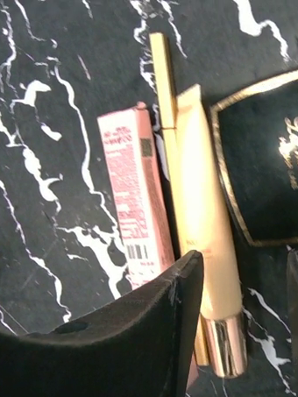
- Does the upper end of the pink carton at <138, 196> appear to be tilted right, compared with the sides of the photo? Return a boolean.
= False
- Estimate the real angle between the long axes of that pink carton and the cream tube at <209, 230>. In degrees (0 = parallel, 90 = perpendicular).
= 1 deg
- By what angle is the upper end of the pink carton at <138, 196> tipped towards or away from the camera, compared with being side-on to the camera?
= 1 deg towards
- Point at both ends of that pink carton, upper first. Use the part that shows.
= <119, 104> and <156, 284>
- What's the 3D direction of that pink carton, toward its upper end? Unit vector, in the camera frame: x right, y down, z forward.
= [-0.19, -0.98, -0.03]
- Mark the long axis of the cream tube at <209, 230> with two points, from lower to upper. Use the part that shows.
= <236, 376> and <183, 86>
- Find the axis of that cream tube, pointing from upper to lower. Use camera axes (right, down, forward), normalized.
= [0.19, 0.98, 0.05]
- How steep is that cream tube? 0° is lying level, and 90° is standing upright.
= 1 deg
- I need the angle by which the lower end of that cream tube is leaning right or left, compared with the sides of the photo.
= 10 deg right
